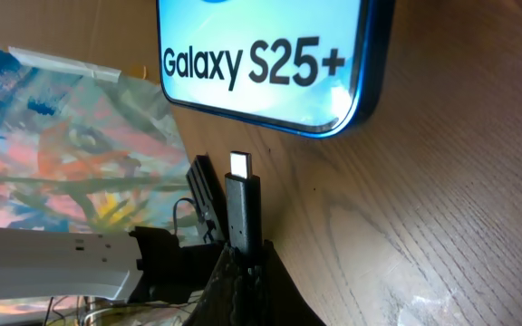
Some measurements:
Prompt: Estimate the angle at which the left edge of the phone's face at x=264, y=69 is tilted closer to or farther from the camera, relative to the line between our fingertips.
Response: 49 degrees farther from the camera

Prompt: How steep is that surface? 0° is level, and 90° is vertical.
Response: 14 degrees

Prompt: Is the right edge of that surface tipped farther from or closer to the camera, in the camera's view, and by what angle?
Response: 45 degrees closer to the camera

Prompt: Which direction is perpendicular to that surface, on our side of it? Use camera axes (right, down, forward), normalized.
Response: [-0.71, 0.17, -0.68]

